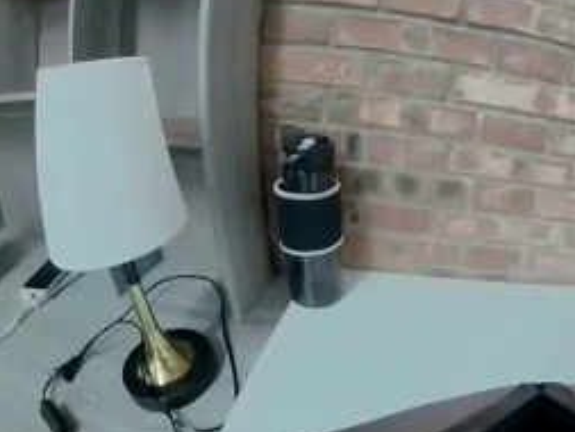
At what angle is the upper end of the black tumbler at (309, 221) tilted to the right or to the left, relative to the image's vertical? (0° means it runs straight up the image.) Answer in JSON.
{"direction": "left", "degrees": 2}
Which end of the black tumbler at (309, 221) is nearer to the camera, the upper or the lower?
The upper end.
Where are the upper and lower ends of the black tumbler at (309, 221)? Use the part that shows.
(308, 135) and (315, 307)
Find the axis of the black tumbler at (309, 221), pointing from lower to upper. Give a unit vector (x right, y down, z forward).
[-0.05, -0.92, -0.39]
